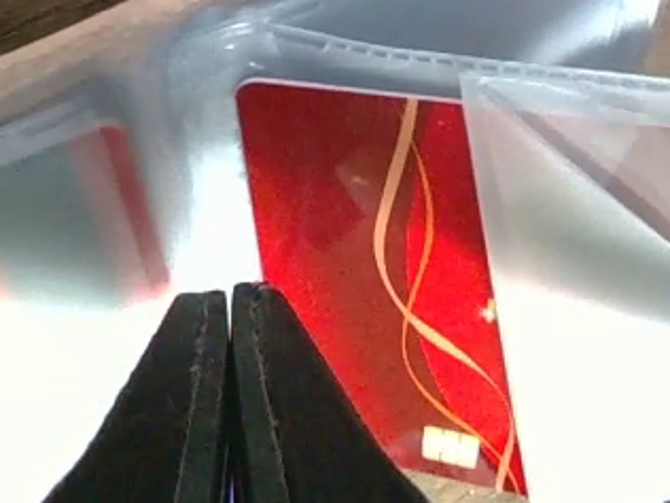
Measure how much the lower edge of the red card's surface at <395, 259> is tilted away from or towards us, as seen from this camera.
away from us by 49 degrees

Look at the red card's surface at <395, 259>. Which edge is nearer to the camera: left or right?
the right edge

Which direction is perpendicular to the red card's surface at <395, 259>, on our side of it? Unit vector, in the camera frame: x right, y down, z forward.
(-0.22, 0.74, -0.63)

